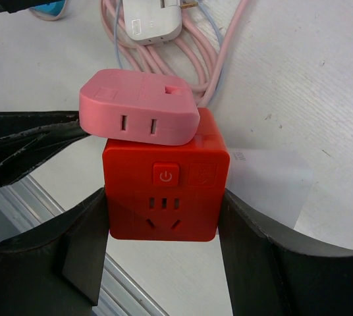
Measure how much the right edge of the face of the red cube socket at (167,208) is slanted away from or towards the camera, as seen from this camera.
Away from the camera by 1°
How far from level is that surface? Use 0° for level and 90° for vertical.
31°
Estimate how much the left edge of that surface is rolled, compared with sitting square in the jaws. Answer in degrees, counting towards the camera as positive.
1
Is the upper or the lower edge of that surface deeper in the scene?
The lower edge
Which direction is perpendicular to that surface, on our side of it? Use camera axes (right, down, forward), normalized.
(0.04, 0.50, -0.86)
